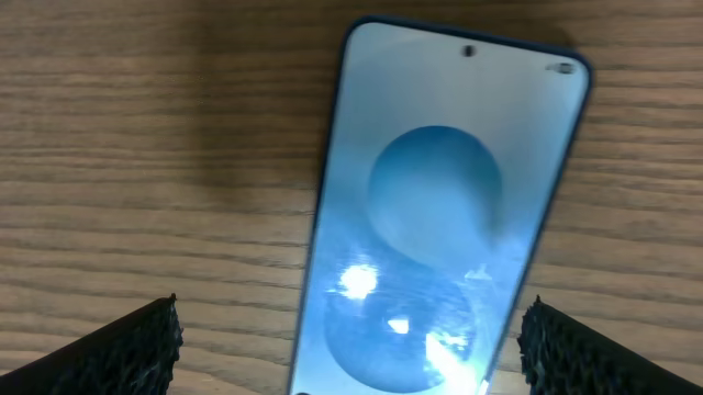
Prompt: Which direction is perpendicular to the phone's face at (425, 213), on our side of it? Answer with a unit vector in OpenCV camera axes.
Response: (-0.09, 0.27, -0.96)

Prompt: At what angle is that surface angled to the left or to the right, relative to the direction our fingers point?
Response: Left by 5 degrees.

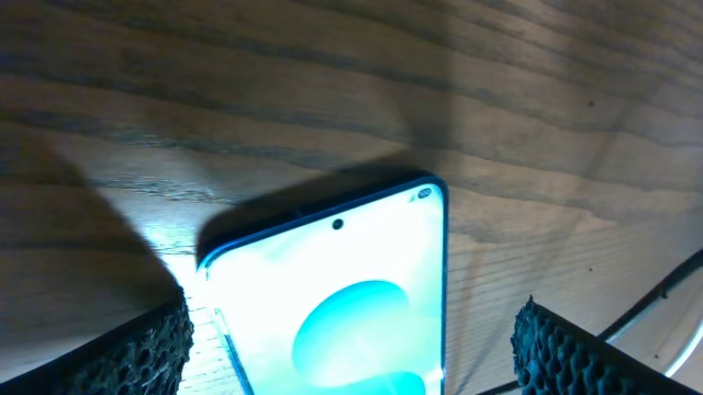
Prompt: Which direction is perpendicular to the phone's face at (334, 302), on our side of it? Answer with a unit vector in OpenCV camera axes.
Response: (0.44, 0.38, -0.82)

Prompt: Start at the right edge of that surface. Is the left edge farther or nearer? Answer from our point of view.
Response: Nearer.

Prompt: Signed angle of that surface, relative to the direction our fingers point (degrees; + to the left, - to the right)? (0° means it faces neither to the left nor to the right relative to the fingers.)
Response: -27

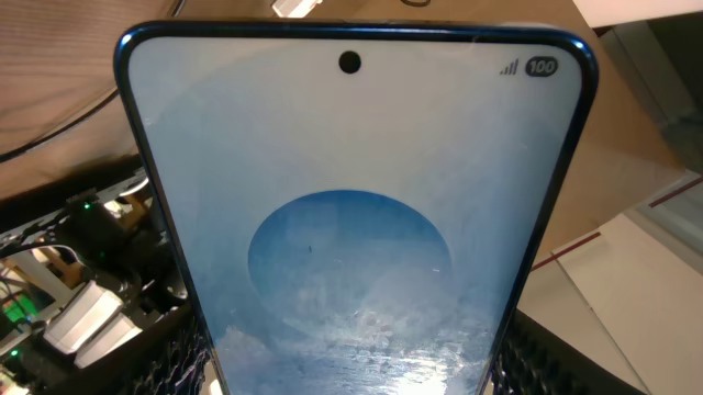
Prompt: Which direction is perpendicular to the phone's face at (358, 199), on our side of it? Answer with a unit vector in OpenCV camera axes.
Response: (-0.04, 0.47, -0.88)

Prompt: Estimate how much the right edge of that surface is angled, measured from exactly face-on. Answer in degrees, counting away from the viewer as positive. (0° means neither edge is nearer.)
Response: -1

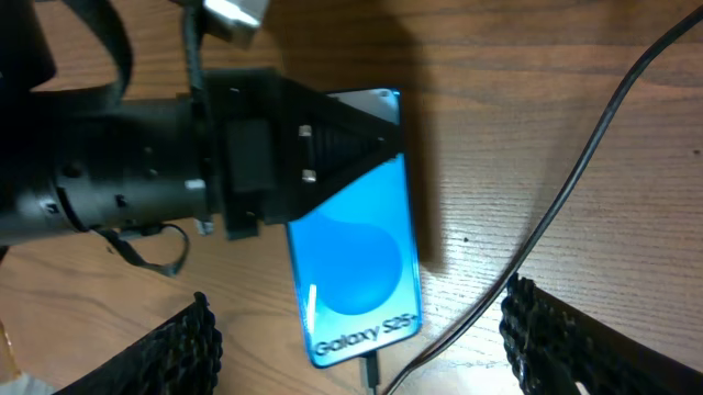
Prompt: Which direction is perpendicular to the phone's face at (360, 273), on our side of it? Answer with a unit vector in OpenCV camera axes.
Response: (0.28, 0.12, -0.95)

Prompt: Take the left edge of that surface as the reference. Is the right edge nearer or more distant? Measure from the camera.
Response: More distant.

